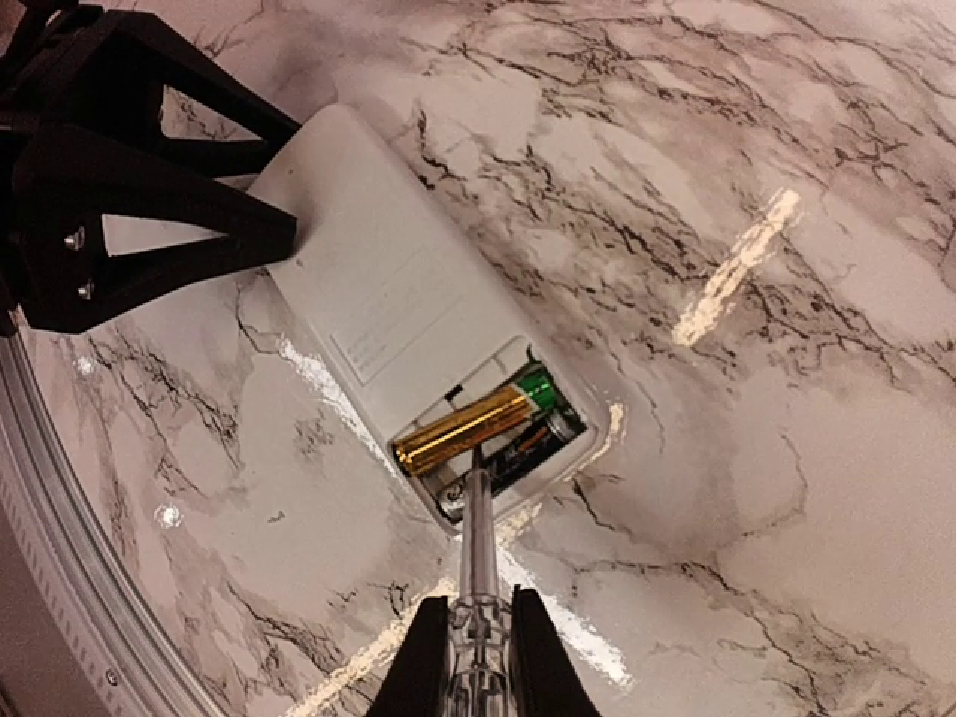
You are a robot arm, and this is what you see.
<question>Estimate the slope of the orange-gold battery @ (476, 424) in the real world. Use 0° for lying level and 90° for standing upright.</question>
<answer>9°</answer>
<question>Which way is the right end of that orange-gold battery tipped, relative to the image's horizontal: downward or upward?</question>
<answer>up</answer>
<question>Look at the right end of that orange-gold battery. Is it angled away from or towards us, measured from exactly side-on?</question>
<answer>towards</answer>
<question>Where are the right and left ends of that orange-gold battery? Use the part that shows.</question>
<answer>(553, 385) and (399, 463)</answer>
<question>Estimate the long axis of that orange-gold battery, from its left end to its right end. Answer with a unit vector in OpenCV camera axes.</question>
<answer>x=0.88, y=-0.46, z=-0.12</answer>
